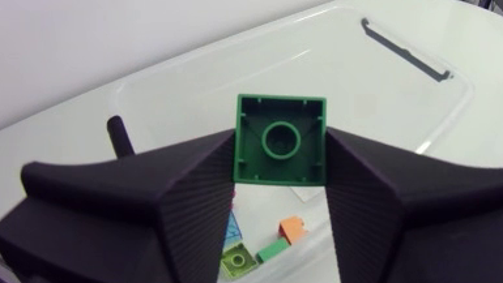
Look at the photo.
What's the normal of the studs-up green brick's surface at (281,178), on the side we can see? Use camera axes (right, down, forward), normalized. [-0.10, -0.19, -0.98]
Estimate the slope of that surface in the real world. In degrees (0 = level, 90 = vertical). 26°
